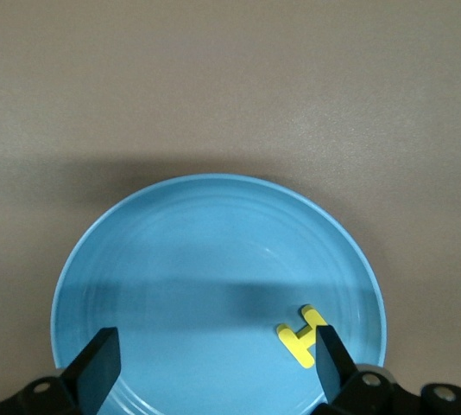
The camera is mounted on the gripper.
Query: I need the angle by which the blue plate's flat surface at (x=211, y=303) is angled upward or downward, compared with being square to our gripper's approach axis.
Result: 1 degree down
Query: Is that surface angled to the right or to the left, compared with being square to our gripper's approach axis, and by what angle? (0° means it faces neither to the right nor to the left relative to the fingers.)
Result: 1 degree left
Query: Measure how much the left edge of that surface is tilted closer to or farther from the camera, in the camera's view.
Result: 6 degrees farther
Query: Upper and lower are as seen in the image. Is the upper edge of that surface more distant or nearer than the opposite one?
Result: nearer
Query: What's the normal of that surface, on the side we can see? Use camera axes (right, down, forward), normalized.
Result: [-0.04, 0.14, -0.99]
